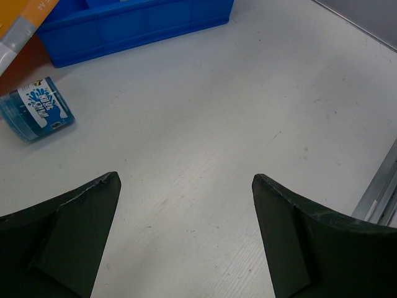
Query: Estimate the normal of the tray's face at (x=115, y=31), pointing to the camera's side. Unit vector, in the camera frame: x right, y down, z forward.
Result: x=0.44, y=0.84, z=-0.30
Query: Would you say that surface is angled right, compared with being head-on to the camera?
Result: Yes.
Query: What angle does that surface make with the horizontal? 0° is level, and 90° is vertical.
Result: 89°.
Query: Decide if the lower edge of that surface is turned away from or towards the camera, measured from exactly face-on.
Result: Away.
